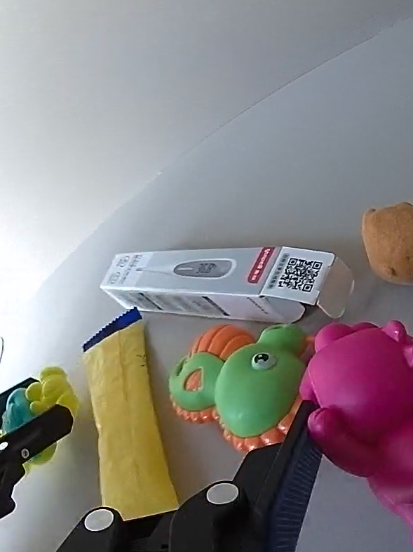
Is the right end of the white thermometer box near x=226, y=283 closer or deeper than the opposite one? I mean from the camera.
closer
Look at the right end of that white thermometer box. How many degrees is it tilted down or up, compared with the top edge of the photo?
0°
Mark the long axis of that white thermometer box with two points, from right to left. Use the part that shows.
x=353, y=284 and x=101, y=284
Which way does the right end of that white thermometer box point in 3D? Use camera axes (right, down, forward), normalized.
x=0.69, y=-0.01, z=-0.72
